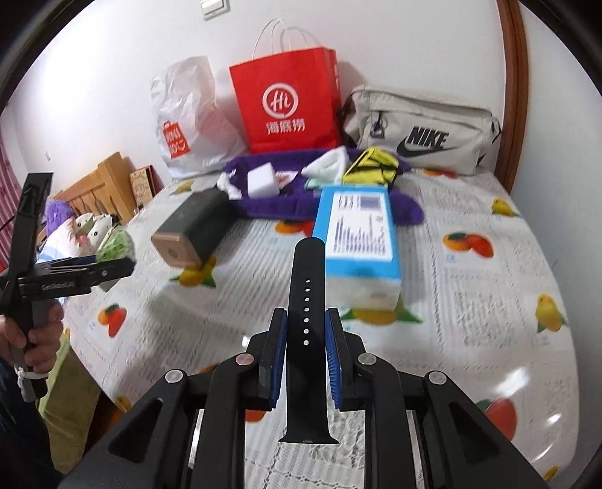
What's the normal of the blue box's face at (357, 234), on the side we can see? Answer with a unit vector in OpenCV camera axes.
[-0.14, -0.71, -0.69]

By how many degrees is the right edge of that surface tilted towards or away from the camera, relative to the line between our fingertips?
towards by 7 degrees

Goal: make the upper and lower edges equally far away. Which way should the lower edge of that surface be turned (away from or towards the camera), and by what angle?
turn it away from the camera by 48 degrees

